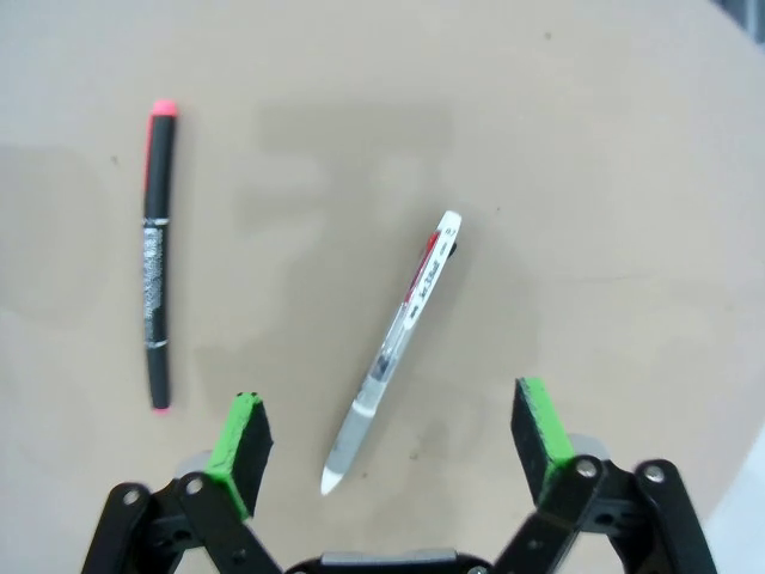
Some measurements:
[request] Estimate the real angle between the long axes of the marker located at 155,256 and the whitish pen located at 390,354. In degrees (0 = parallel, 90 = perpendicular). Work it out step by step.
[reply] Ends: upper 166,100; lower 162,412
Axis, lower to upper (right, down, forward): x=0.11, y=-0.97, z=-0.21
Other ends: upper 454,212; lower 323,494
Other axis, lower to upper: x=0.39, y=-0.90, z=-0.21
Result: 17°
